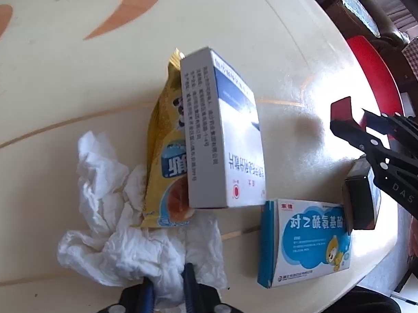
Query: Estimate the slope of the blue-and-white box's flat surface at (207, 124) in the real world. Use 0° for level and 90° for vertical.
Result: 46°
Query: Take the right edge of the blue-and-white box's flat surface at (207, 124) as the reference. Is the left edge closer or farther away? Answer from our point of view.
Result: farther away
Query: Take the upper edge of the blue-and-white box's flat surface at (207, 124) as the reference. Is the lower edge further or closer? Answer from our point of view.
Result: closer
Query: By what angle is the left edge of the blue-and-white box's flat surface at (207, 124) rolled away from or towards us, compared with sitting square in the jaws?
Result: away by 36°
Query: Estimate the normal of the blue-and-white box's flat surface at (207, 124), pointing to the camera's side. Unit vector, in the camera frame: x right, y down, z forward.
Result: x=-0.42, y=-0.09, z=-0.90
